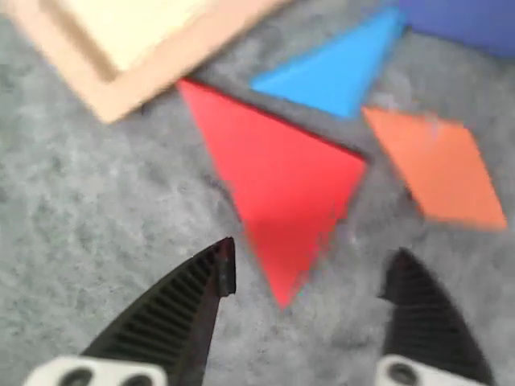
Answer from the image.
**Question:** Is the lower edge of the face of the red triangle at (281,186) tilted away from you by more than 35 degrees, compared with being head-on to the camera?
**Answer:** No.

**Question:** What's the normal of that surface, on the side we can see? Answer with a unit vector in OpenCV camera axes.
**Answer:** (-0.05, 0.38, -0.92)

